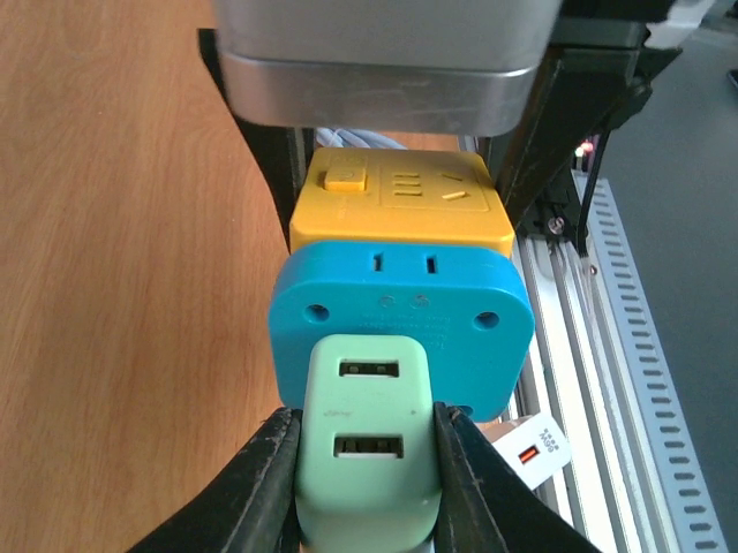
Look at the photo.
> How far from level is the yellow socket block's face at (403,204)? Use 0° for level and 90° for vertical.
27°.
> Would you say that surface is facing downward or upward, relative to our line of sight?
Up.
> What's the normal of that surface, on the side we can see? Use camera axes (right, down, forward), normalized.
(0.04, -0.76, -0.65)
